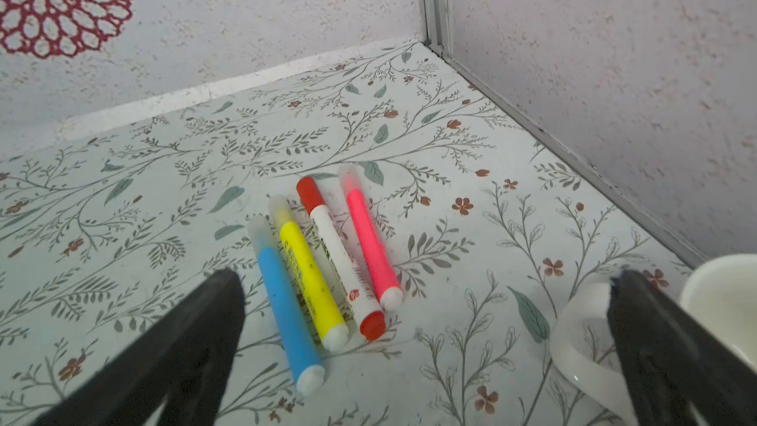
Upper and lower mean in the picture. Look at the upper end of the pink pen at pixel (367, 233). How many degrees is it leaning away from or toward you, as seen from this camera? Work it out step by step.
Ends: upper (344, 164); lower (394, 310)
Axis, lower to upper (right, down, forward): x=-0.29, y=-0.64, z=0.71
Result: 45° away
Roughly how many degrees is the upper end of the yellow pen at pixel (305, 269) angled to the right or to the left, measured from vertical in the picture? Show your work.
Ends: upper (273, 197); lower (340, 349)
Result: 24° left
